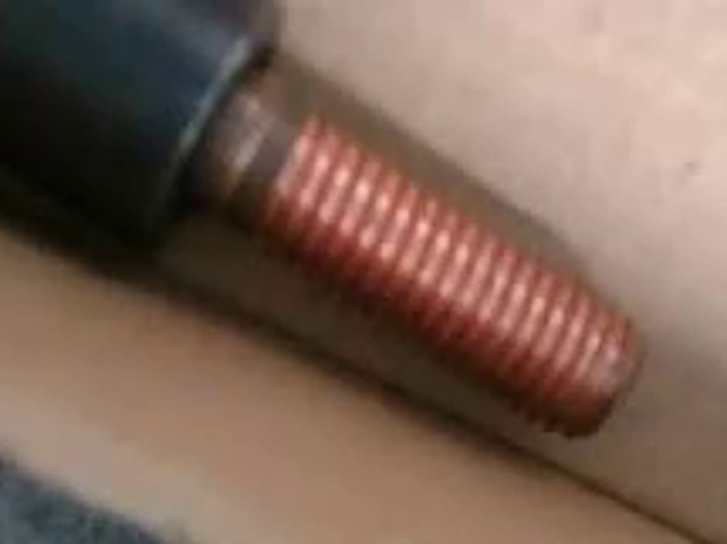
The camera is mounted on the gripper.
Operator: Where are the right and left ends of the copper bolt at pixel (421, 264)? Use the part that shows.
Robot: (620, 395) and (210, 124)
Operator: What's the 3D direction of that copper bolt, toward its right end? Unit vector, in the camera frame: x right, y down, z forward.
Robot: [0.85, 0.52, 0.08]
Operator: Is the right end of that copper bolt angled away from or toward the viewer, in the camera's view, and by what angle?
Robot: away by 7°
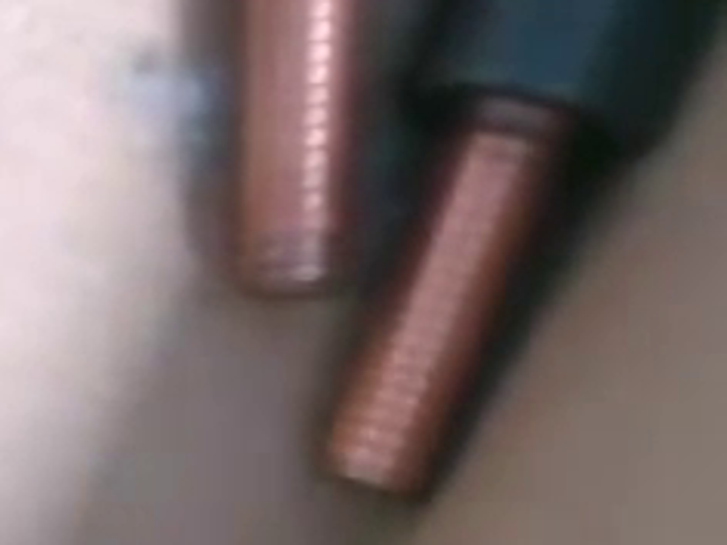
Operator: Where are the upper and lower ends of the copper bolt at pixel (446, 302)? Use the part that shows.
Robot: (531, 102) and (367, 486)
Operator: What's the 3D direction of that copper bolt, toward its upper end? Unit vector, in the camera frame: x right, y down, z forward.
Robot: [0.33, -0.93, 0.13]
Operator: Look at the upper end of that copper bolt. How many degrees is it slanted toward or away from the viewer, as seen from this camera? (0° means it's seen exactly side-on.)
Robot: away by 8°
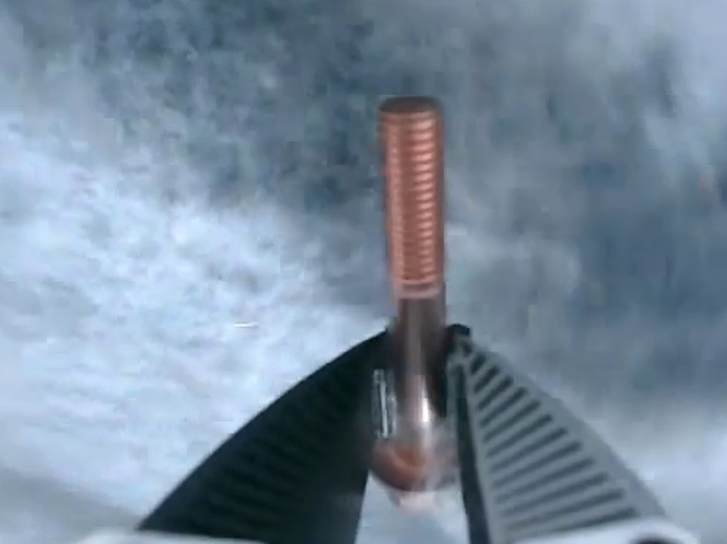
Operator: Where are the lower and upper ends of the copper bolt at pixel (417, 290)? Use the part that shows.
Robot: (423, 490) and (412, 96)
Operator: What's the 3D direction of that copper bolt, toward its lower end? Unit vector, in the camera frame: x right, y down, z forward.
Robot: [0.06, 0.89, 0.45]
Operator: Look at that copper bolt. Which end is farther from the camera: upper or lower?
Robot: lower
